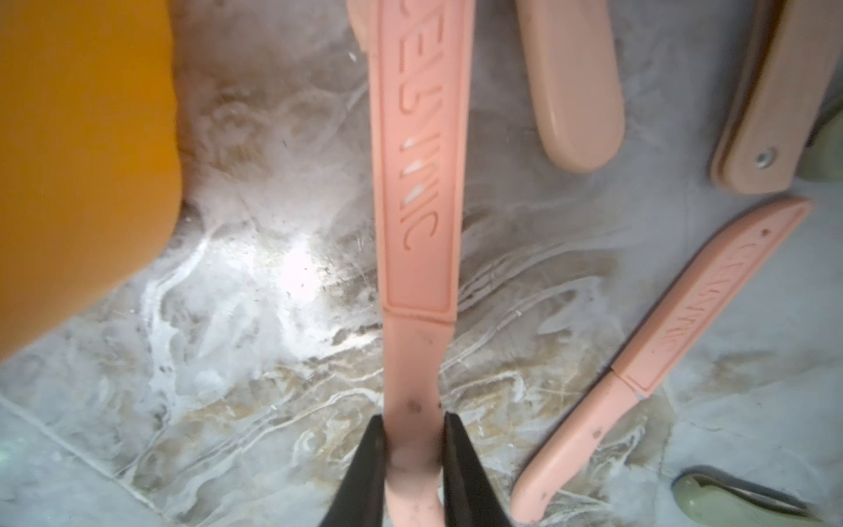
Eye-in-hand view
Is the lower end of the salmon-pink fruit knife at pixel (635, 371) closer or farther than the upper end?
Farther.
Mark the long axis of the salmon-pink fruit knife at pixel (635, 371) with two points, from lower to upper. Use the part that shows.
(511, 516) and (787, 193)
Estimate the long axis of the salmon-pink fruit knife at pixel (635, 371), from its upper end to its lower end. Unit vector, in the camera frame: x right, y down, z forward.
(-0.48, 0.83, 0.27)
